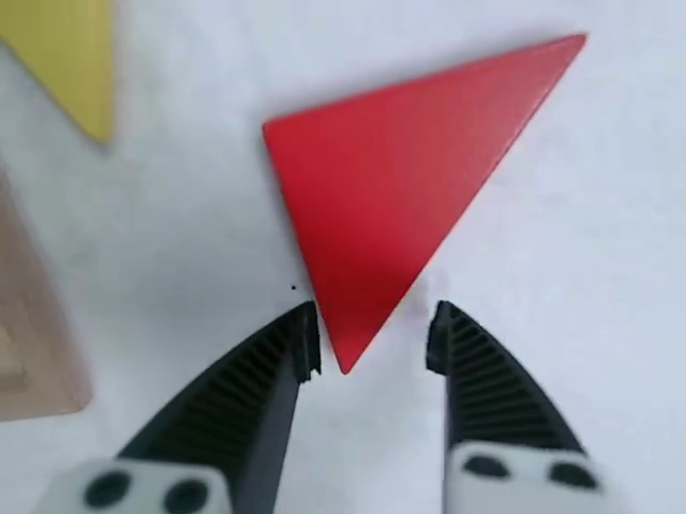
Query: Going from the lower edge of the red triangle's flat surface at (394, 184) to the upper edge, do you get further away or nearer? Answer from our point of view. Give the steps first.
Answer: Normal (right, down, forward): (-0.04, 0.38, -0.92)
Result: nearer
